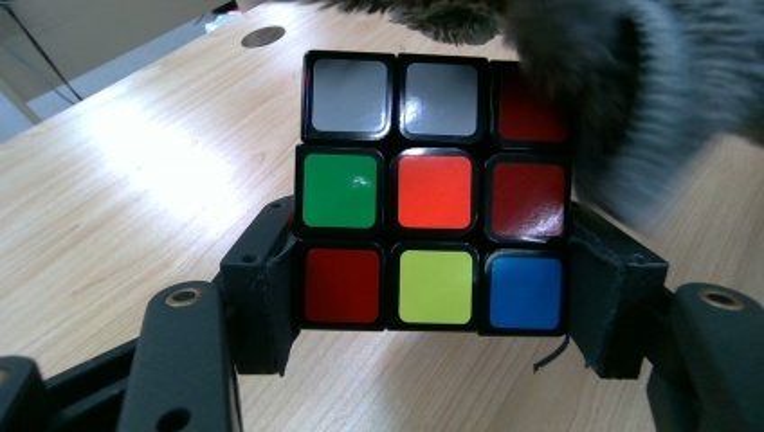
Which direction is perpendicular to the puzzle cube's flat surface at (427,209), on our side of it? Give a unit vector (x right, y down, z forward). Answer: x=-0.02, y=0.00, z=-1.00
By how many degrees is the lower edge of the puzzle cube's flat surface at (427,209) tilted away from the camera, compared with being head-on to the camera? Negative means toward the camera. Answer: -1
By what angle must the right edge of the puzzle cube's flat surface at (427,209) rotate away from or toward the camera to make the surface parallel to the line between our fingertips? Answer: turn it away from the camera by 1 deg
